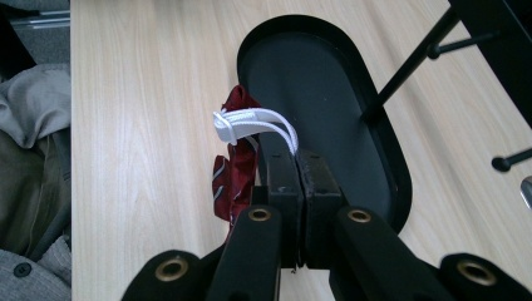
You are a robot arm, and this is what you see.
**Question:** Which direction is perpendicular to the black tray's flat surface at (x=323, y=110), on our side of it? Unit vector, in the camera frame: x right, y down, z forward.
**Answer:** (0.06, -0.33, -0.94)

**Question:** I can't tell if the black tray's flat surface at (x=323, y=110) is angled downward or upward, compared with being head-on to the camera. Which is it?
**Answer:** Up

